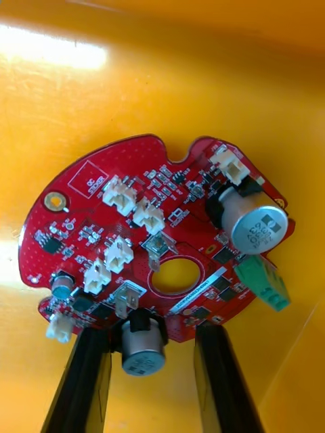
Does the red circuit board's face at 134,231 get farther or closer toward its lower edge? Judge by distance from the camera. Farther.
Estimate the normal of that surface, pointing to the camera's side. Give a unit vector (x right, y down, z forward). x=0.15, y=0.51, z=-0.84
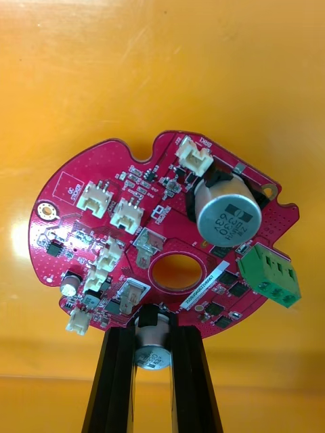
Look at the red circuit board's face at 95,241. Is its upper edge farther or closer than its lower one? Closer.
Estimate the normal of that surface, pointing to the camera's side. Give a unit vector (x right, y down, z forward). x=0.00, y=0.50, z=-0.87
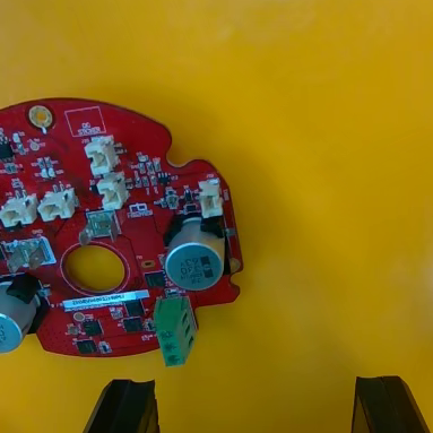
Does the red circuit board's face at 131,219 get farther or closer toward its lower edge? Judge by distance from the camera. Farther.
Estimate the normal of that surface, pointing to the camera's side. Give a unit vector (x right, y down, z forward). x=-0.01, y=0.47, z=-0.88
